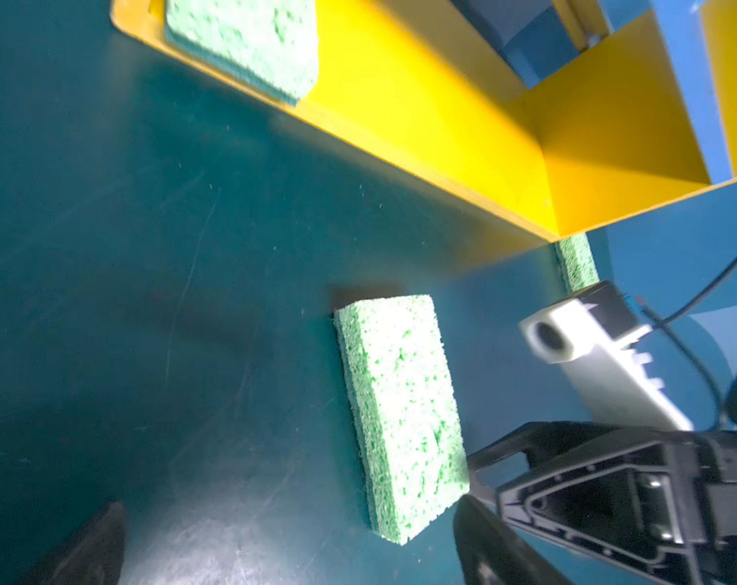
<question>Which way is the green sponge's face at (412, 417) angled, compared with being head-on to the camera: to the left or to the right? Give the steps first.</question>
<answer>Normal (right, down, forward): (0.70, -0.24, -0.67)
Result: Right.</answer>
